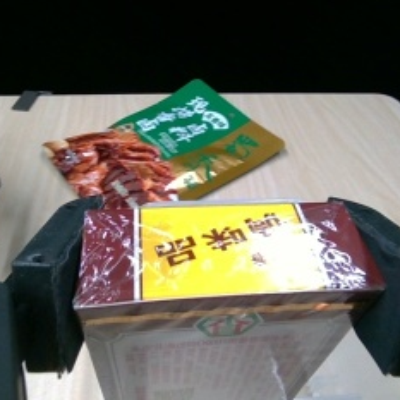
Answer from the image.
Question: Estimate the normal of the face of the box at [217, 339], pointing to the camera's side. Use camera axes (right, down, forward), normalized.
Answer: x=0.14, y=0.69, z=-0.71

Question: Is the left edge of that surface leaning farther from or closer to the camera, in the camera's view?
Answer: closer

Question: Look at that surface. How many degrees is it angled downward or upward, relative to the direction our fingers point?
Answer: 25° down

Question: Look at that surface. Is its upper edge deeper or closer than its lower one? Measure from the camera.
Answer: closer

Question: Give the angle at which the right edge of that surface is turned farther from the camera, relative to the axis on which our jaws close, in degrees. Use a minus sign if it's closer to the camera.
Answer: 6

